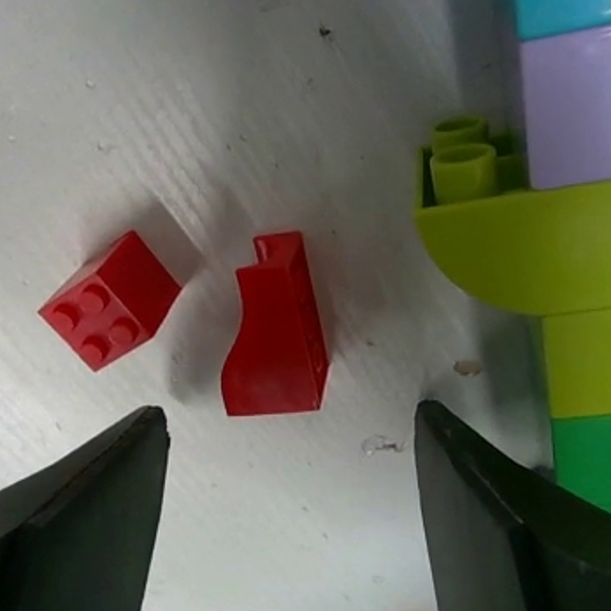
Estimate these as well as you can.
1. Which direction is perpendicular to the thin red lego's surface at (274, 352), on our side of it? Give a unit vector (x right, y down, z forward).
[-0.14, 0.43, -0.89]
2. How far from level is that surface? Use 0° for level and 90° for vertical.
4 degrees
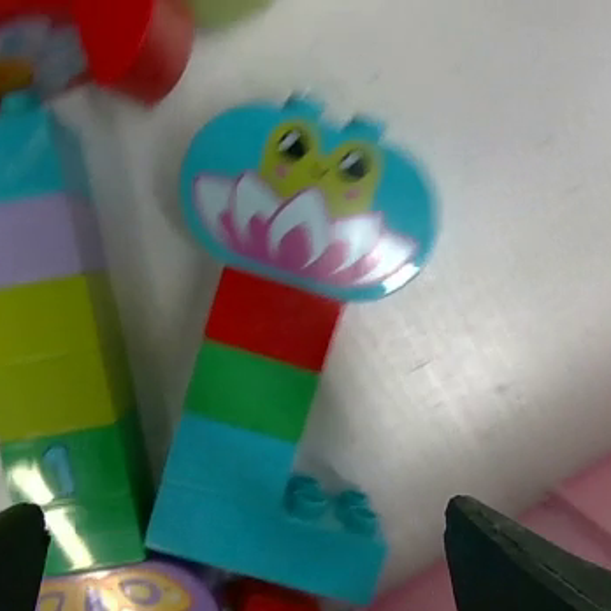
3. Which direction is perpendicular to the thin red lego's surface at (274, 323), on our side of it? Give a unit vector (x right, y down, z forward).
[0.06, 0.06, -1.00]
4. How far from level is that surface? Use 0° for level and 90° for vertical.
0 degrees
